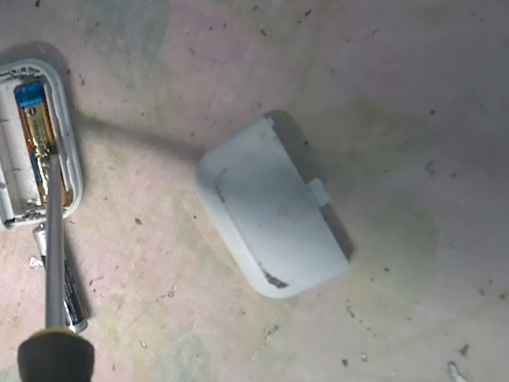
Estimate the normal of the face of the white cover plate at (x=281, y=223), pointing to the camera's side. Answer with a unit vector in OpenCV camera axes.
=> (0.12, 0.22, -0.97)
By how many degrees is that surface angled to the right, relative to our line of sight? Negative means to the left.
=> 10
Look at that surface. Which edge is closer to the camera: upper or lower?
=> the upper edge
